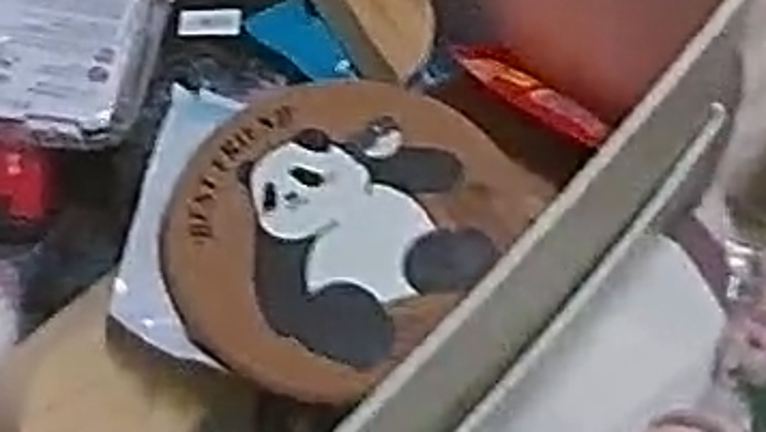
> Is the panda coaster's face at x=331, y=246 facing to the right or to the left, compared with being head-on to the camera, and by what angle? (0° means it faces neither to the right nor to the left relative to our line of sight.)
0°
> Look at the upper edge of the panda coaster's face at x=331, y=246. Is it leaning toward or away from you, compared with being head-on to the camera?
away
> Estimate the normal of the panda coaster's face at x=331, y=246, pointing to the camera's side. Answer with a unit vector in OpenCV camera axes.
x=0.02, y=-0.48, z=-0.88
